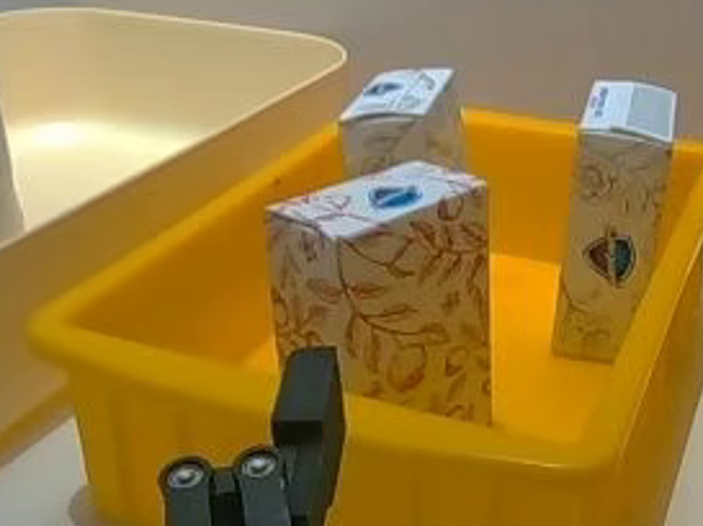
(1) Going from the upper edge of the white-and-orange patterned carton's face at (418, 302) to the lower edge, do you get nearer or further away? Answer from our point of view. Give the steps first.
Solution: Normal (right, down, forward): x=0.55, y=0.35, z=-0.76
Result: further away
